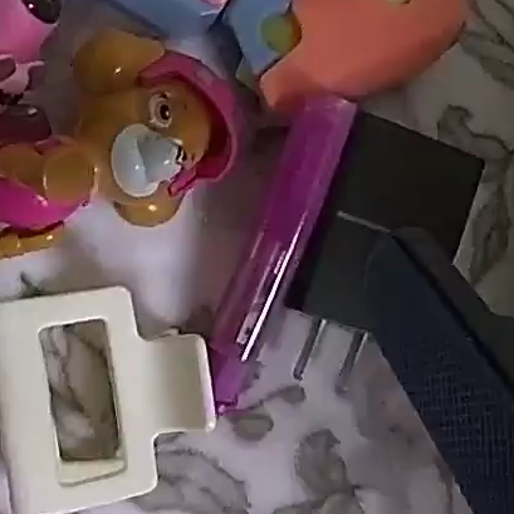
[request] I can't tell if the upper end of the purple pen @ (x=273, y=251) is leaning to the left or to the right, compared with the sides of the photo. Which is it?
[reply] right
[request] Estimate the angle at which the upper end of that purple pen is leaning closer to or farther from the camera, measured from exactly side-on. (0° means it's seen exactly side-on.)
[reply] closer by 6 degrees
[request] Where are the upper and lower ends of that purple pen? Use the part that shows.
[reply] (x=332, y=95) and (x=205, y=402)
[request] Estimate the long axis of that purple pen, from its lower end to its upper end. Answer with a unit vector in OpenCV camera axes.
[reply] x=0.37, y=-0.92, z=-0.11
